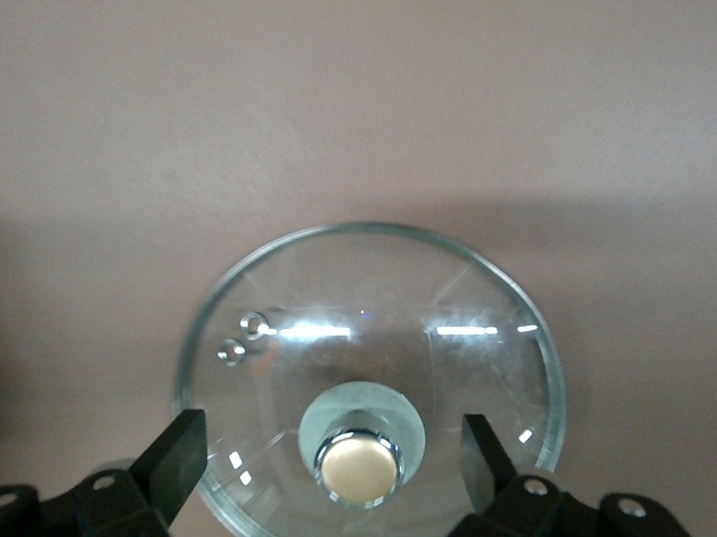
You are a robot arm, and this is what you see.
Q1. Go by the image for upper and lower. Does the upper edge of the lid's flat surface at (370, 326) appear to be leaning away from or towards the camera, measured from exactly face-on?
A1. Towards

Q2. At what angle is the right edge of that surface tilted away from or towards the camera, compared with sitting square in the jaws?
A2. 2° towards

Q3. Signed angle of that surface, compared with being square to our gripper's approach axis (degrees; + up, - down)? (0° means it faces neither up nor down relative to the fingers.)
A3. -5

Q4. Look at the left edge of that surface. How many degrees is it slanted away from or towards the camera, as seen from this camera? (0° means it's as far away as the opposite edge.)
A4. 1° away

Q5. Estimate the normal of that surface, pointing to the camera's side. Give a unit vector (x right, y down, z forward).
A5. x=-0.04, y=0.16, z=-0.99

